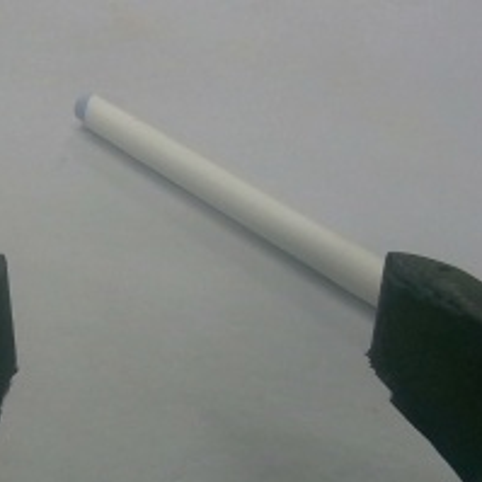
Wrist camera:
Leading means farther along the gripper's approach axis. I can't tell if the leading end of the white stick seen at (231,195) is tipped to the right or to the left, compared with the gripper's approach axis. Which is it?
Left
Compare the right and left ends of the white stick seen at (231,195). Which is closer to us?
Right
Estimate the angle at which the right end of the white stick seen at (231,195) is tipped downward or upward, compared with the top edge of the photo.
Down by 31°
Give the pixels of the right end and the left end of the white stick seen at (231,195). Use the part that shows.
(387,288) and (77,103)
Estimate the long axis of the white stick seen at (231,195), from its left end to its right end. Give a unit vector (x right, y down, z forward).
[0.78, 0.51, -0.37]
